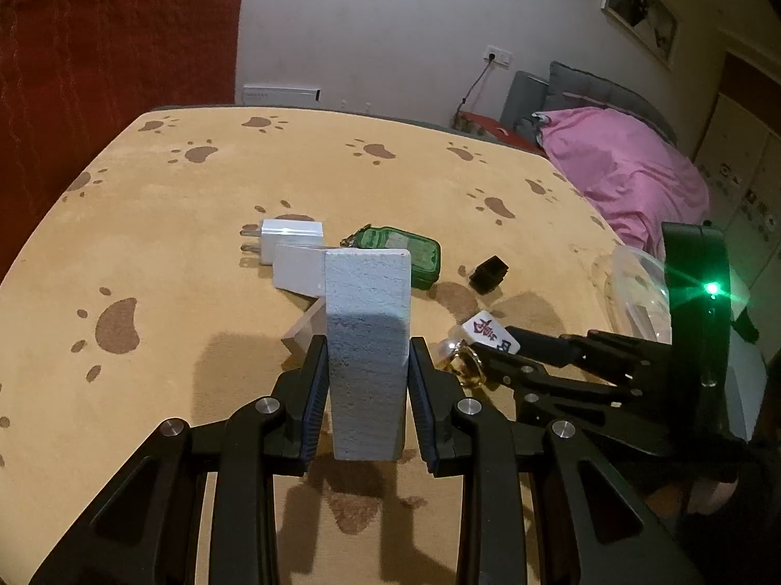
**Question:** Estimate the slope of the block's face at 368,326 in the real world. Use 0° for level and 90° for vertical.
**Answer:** 47 deg.

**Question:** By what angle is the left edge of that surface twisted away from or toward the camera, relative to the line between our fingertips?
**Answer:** Away by 4 deg.

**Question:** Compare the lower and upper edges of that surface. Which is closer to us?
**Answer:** Upper.

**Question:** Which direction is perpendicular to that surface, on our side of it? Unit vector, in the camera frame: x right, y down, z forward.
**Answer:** x=0.02, y=0.08, z=-1.00

